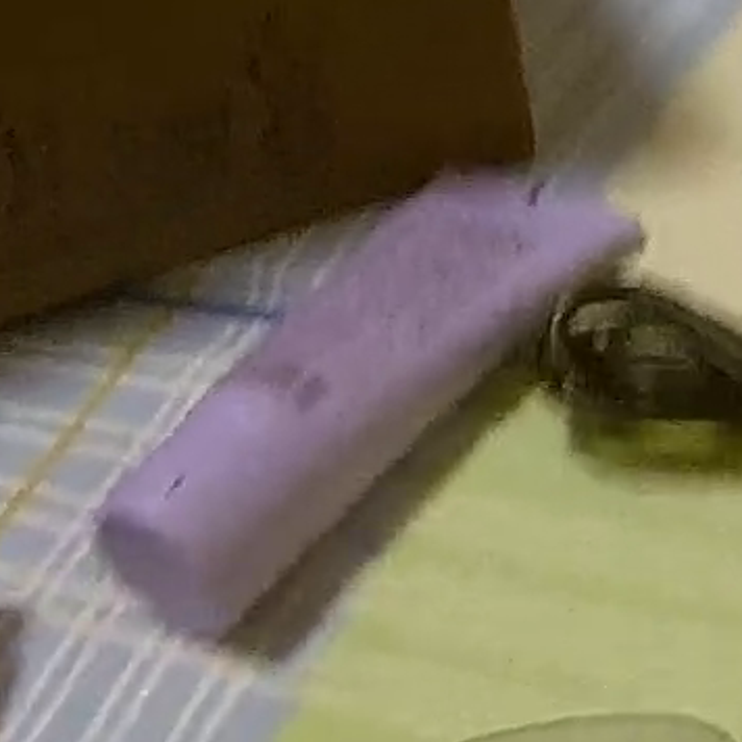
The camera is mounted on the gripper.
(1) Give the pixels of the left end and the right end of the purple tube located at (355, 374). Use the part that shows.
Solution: (134, 592) and (584, 165)
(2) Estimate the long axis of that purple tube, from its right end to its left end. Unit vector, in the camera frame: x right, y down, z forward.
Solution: (-0.58, 0.55, -0.60)
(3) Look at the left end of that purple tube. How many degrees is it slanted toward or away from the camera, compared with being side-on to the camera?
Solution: Toward by 38 degrees.
